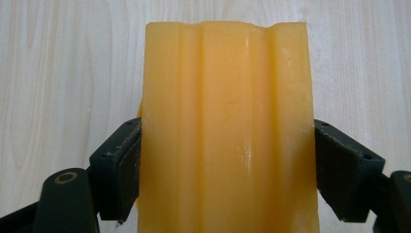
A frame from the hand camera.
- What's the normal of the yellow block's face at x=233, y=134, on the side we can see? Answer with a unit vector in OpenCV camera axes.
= (0.00, -0.13, -0.99)
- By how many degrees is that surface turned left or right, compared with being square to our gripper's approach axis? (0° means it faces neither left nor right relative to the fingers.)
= 0 degrees
